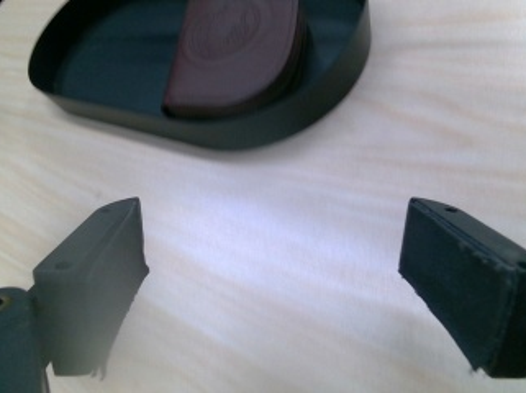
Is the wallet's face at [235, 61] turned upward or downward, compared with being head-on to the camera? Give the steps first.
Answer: Normal (right, down, forward): x=-0.31, y=-0.33, z=-0.89
Result: up
